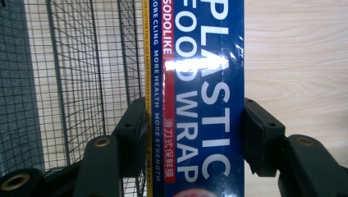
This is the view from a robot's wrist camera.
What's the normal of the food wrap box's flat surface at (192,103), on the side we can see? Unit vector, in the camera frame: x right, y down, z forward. x=0.21, y=0.01, z=-0.98
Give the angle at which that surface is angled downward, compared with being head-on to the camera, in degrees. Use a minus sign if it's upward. 2
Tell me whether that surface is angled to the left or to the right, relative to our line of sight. right
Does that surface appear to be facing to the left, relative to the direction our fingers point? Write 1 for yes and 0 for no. 0
